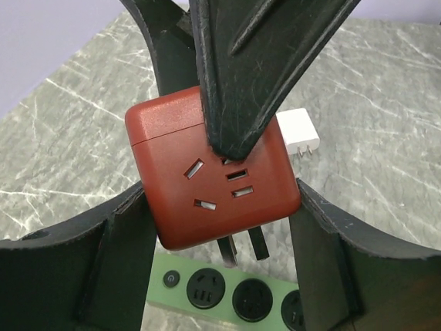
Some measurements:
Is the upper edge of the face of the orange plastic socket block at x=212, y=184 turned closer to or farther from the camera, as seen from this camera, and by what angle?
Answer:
5° closer to the camera.
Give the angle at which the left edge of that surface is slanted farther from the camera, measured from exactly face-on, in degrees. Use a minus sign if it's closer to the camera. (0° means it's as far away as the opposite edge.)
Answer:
2
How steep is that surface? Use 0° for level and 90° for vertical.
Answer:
38°.
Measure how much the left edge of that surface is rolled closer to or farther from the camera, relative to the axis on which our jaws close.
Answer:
4° closer to the camera.
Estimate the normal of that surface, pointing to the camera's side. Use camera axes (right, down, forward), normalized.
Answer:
[-0.01, 0.03, -1.00]
